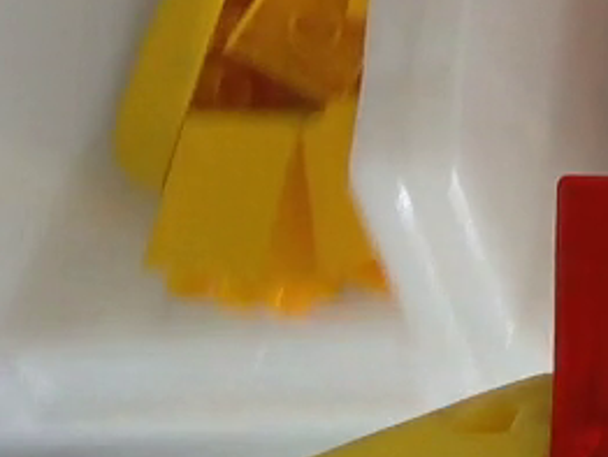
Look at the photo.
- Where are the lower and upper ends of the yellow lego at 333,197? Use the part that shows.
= 347,295 and 320,101
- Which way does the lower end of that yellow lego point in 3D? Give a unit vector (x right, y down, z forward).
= (0.13, 0.94, -0.32)
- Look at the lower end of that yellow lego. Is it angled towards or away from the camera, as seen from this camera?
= towards
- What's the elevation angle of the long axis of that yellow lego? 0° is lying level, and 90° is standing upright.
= 2 degrees
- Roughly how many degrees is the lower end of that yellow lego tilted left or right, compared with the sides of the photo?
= right by 8 degrees
